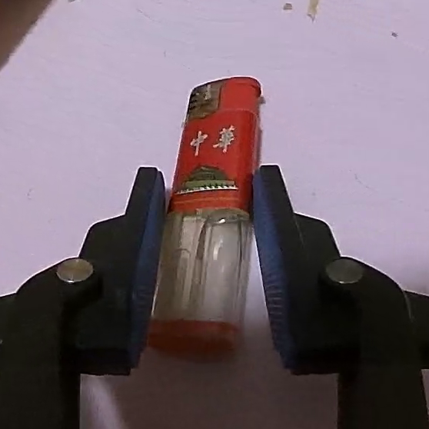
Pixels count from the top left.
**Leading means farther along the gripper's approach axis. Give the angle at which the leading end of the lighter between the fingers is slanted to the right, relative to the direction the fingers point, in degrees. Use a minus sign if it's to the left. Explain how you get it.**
Ends: upper column 228, row 74; lower column 192, row 358
Axis, lower to upper (right, down, forward): [0.10, -0.88, 0.46]
Fingers: [-0.03, -0.55, 0.83]
Result: 8

